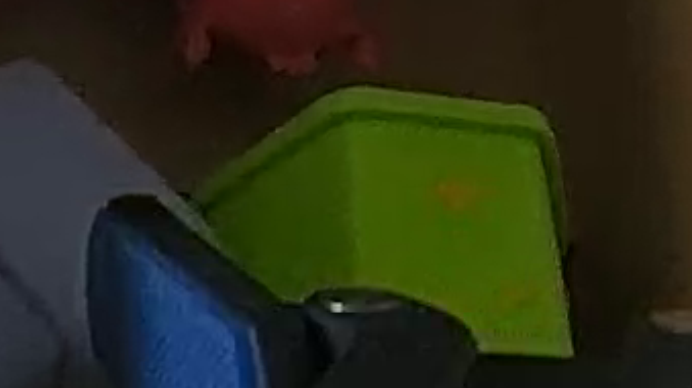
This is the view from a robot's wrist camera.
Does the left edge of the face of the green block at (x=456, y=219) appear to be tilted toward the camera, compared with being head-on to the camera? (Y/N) Y
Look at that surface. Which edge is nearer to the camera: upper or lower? The lower edge
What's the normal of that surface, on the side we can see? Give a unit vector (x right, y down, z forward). (0.26, -0.46, -0.85)
